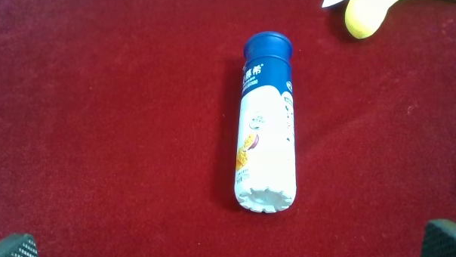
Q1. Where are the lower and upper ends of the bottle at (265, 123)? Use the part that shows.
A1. (262, 211) and (269, 32)

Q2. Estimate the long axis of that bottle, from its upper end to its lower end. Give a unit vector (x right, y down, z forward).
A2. (-0.07, 0.78, -0.62)

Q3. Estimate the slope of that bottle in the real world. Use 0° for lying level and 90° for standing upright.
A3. 2 degrees

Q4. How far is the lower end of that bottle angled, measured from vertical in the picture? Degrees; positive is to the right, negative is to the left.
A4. -2

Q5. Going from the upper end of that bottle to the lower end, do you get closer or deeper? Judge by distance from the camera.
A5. Closer

